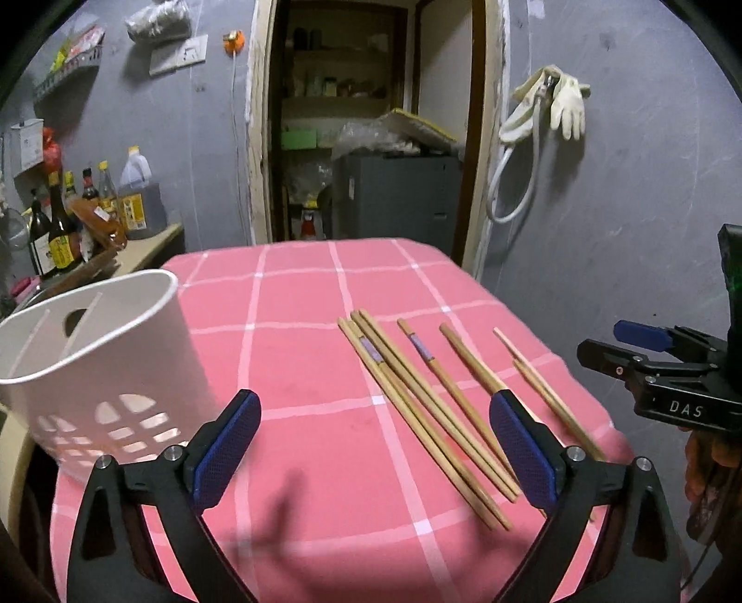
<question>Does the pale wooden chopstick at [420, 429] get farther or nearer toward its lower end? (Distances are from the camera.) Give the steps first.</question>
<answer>Ends: lower [506, 531]; upper [337, 320]
Axis, upper to lower (right, down, forward): (0.49, 0.50, -0.72)
Result: Nearer</answer>
